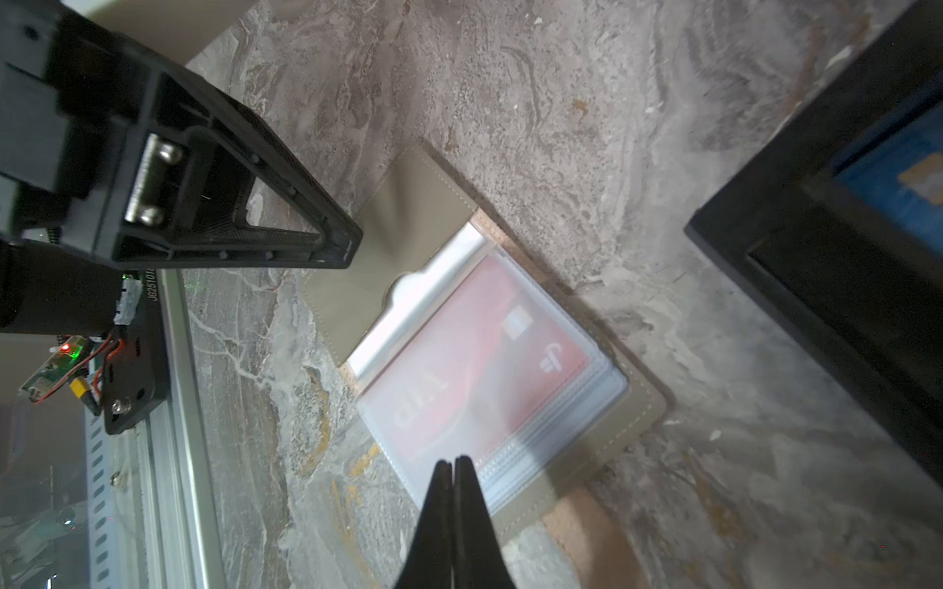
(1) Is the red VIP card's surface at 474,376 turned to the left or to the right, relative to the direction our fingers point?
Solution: To the left.
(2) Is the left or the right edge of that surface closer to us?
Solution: The right edge.
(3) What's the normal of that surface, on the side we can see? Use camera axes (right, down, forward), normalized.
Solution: (-0.32, -0.11, -0.94)
